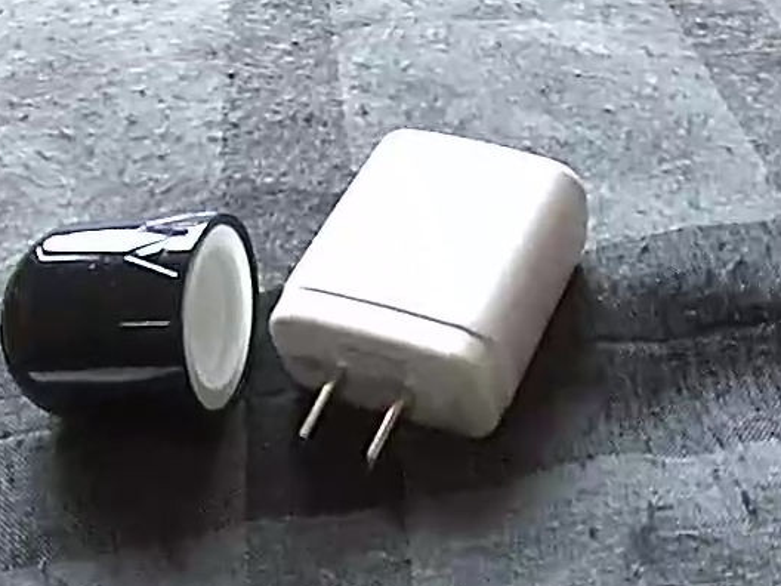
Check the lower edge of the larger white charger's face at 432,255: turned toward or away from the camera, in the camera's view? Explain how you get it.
Normal (right, down, forward): x=-0.16, y=-0.63, z=-0.76
Result: toward
